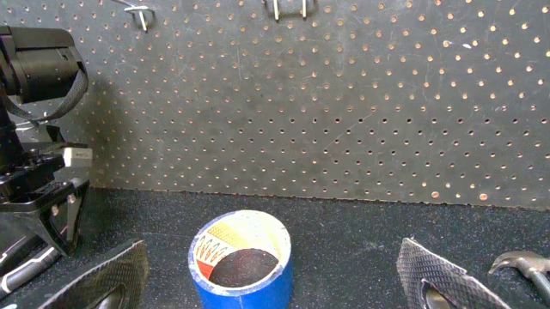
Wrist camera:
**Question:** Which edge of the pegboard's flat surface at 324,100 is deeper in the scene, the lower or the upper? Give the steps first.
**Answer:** Normal (right, down, forward): (-0.17, 0.34, -0.92)
Result: Lower.

